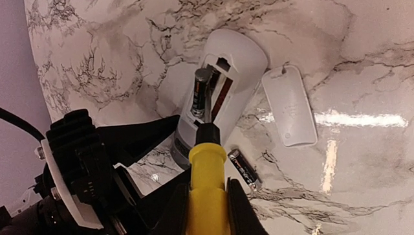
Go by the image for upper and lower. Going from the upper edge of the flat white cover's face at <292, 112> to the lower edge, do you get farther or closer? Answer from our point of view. Farther
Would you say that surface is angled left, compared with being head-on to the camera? Yes
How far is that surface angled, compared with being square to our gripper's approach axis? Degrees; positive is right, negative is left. -29
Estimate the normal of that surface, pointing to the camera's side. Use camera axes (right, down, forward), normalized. [-0.47, 0.48, -0.74]
